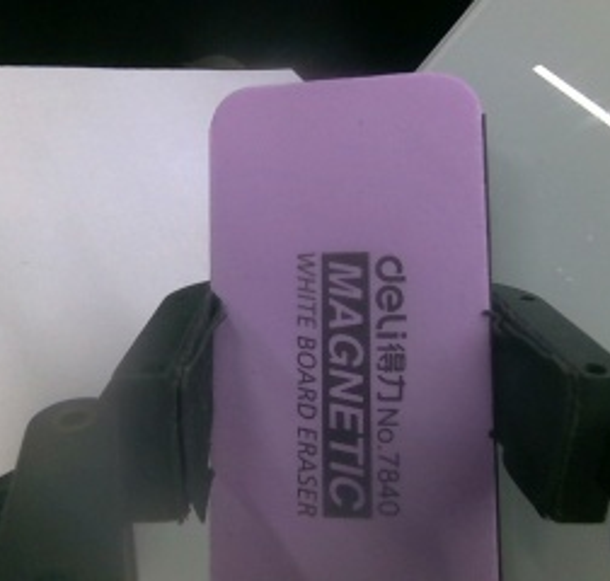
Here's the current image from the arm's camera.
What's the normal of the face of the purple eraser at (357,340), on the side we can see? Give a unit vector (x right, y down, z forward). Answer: [-0.13, -0.07, -0.99]
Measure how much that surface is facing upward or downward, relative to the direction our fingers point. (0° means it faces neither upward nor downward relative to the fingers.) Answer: 22° up
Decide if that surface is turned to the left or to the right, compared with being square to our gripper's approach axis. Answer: Left
